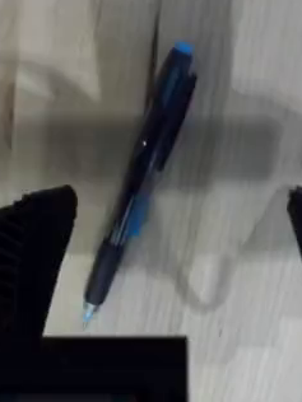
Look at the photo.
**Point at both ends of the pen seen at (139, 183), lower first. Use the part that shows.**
(83, 325) and (193, 45)

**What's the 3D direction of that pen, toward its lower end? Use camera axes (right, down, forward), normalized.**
[-0.35, 0.87, 0.36]

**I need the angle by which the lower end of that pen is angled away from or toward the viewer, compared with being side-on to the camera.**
22 deg away from the viewer

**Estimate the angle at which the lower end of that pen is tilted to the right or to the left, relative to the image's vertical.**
21 deg to the left

